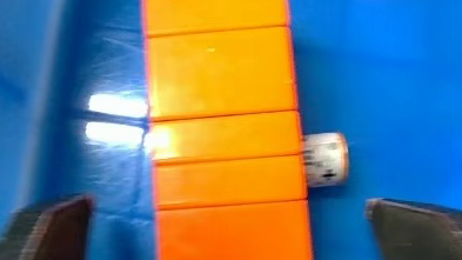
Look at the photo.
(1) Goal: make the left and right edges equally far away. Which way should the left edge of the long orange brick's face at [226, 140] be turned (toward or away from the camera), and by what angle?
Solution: turn it 1 degree away from the camera
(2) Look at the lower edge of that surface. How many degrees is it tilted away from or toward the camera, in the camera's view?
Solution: 15 degrees toward the camera
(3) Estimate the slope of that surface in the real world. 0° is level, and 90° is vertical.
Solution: 3 degrees
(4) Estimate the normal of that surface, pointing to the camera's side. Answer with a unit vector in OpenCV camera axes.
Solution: [0.02, -0.29, -0.96]
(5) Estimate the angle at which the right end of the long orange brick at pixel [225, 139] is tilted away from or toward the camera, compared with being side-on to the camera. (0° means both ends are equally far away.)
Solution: 2 degrees away from the camera
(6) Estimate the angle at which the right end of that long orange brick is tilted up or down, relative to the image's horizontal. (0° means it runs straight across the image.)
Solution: 5 degrees up
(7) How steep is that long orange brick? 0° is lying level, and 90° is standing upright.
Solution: 3 degrees
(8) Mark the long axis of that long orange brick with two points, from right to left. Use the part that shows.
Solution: [301, 133] and [150, 145]
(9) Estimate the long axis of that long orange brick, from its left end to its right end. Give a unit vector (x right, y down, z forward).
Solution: [1.00, -0.08, 0.04]
